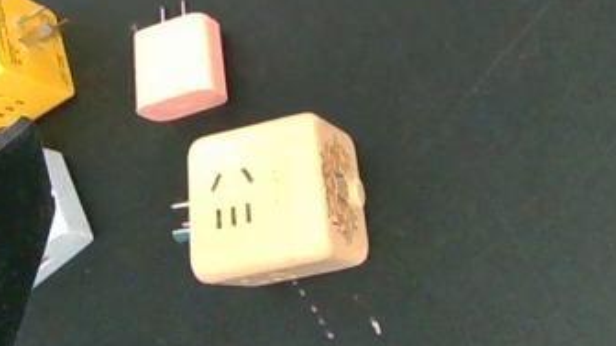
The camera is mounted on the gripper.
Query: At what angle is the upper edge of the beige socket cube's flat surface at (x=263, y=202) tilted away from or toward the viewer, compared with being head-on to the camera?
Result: 7 degrees away from the viewer.
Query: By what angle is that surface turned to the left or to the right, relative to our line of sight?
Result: 24 degrees to the left.
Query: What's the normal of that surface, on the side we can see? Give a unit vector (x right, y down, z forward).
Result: x=-0.36, y=-0.14, z=-0.92
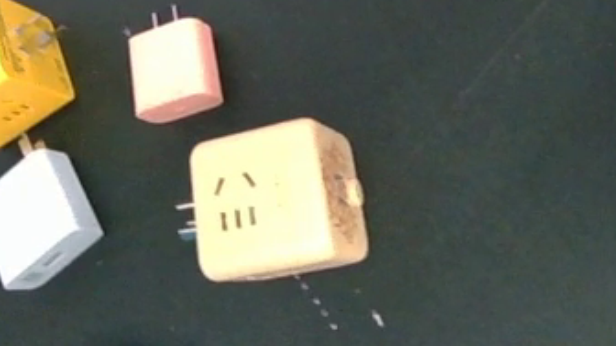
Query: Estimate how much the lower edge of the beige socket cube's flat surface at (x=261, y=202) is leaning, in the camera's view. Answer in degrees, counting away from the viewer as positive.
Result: -4
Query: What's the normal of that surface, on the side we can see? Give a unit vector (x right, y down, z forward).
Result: x=-0.34, y=-0.10, z=-0.94
